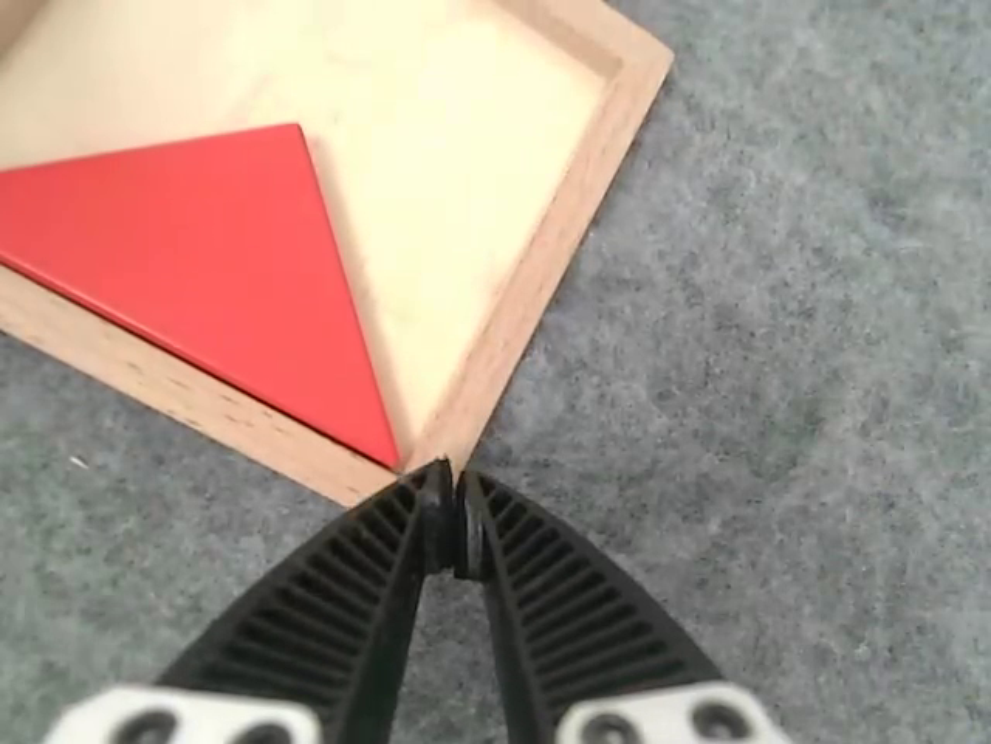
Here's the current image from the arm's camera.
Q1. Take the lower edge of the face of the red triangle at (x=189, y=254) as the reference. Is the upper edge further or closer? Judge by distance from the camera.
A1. Further

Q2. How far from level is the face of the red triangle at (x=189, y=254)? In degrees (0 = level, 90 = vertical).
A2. 2 degrees

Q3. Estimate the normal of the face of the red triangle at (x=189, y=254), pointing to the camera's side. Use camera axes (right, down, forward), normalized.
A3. x=0.28, y=-0.15, z=-0.95

